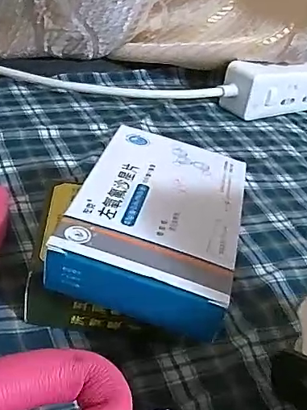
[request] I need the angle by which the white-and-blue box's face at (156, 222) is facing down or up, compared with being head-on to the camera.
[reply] 53° up
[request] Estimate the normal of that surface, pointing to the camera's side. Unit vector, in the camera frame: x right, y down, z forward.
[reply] [0.21, -0.80, -0.56]
